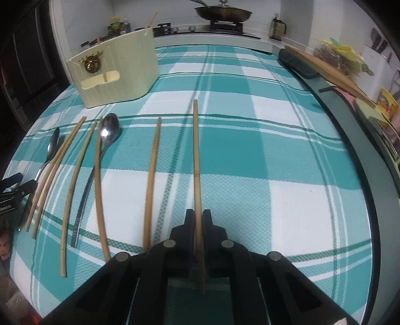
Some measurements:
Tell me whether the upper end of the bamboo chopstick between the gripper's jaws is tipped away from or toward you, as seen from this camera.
away
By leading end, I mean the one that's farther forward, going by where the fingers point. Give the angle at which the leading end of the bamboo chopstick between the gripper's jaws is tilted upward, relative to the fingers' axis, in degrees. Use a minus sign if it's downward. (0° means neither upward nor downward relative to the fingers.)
42
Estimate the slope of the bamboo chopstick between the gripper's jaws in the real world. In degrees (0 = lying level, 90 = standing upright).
1°
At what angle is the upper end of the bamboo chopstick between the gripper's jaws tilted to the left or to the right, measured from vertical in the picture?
2° left
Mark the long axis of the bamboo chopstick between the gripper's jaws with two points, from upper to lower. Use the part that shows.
(x=194, y=99) and (x=201, y=292)
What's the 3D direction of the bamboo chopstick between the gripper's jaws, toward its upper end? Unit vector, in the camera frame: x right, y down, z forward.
[-0.04, -0.80, 0.60]
